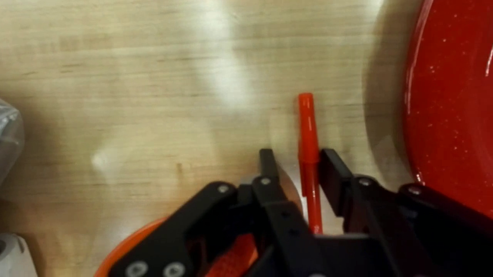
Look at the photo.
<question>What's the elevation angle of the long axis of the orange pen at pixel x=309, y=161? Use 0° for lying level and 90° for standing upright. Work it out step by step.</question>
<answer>Ends: upper x=304, y=92; lower x=313, y=233
Axis, lower to upper (right, down, forward): x=-0.12, y=-0.96, z=-0.26
Up: x=-0.08, y=0.28, z=-0.96
Result: 1 deg</answer>
